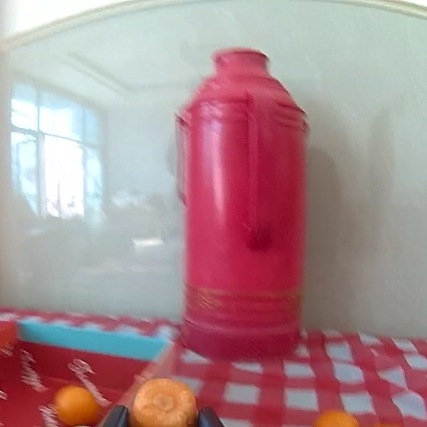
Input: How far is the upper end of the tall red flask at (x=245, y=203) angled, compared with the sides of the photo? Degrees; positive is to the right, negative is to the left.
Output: -1
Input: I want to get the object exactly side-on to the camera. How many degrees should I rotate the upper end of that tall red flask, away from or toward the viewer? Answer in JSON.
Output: {"turn": "away", "degrees": 4}
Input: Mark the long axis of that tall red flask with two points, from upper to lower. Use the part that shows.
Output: (x=236, y=48) and (x=242, y=360)
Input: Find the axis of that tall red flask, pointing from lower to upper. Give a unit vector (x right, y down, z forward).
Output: x=-0.02, y=-1.00, z=-0.08
